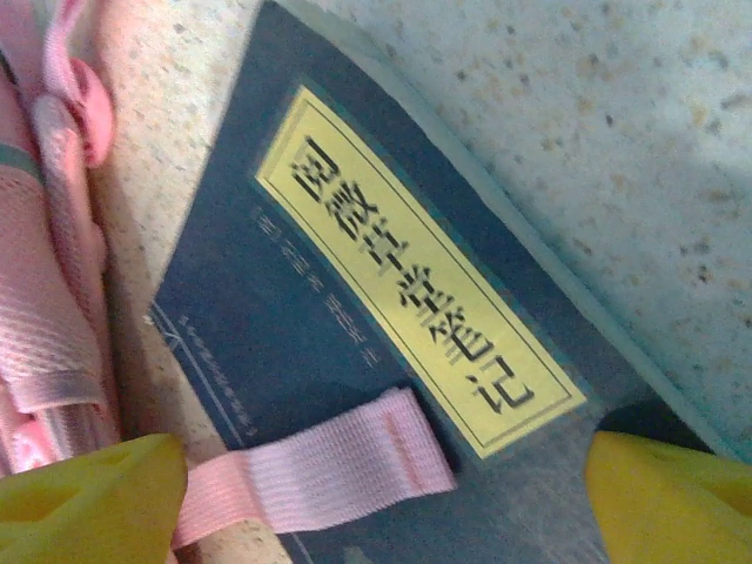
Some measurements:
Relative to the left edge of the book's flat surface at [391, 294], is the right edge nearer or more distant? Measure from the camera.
Nearer.
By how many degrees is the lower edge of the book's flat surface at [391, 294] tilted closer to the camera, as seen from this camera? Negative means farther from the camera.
-15
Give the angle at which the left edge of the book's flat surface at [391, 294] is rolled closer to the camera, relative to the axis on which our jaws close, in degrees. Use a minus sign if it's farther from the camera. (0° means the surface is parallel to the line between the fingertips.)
-33
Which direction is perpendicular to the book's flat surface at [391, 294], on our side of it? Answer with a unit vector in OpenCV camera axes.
(-0.55, 0.20, -0.81)
